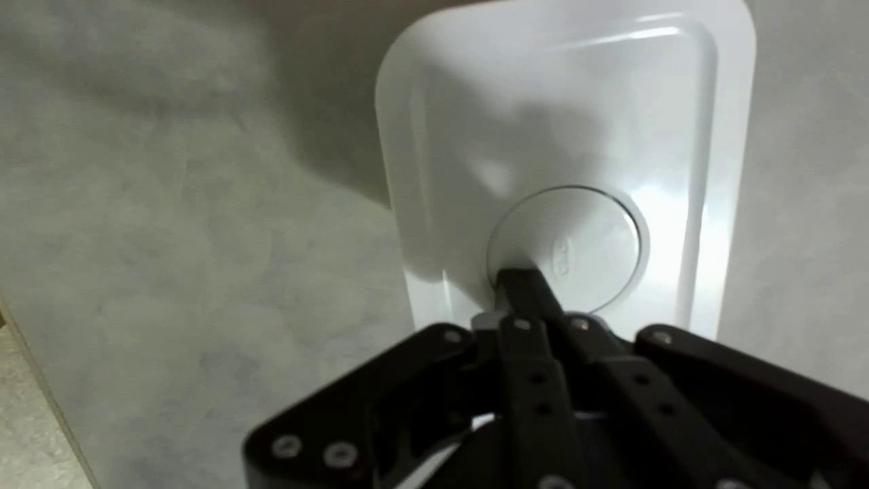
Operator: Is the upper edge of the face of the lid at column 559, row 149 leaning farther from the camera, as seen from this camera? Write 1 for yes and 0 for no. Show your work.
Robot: Normal (right, down, forward): (-0.02, 0.43, -0.90)
Result: 0
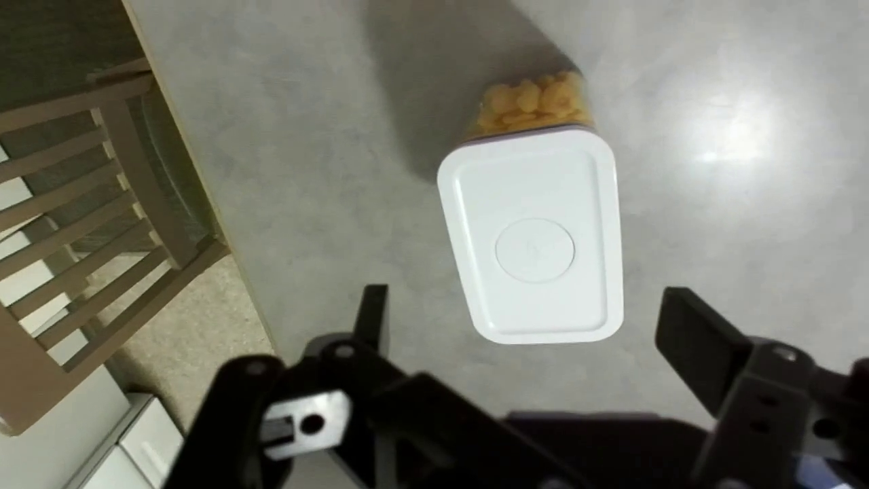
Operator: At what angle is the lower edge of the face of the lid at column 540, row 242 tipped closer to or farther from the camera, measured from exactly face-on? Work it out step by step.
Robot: Normal (right, down, forward): (-0.20, 0.52, -0.83)
Result: 31° farther
